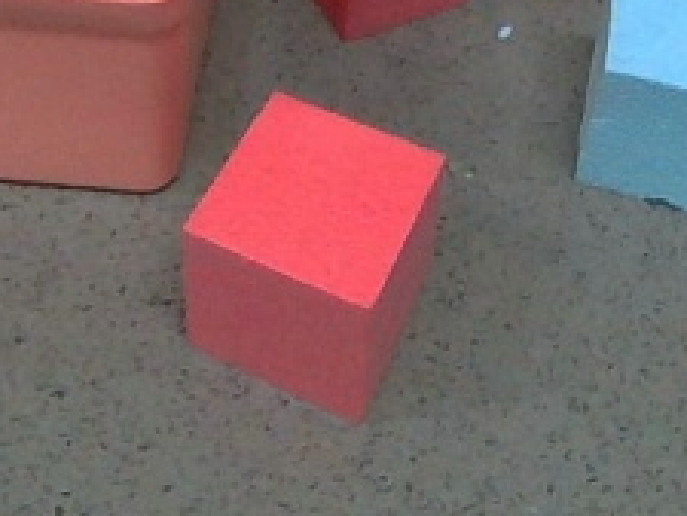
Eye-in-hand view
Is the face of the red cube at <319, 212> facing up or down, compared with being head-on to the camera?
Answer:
up
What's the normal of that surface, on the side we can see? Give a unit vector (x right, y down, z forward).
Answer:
x=0.07, y=-0.57, z=-0.82
